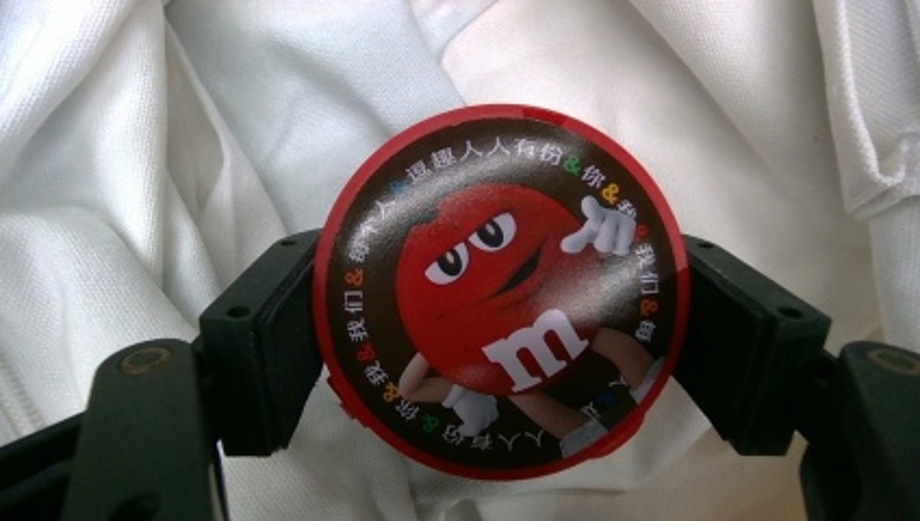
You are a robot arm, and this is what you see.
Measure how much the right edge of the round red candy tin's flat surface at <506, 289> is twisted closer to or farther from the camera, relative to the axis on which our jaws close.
Farther by 1 degree.
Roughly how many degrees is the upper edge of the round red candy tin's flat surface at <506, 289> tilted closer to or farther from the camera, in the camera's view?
Closer by 8 degrees.
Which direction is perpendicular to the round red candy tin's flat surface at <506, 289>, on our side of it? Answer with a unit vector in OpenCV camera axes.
x=0.01, y=0.07, z=-1.00
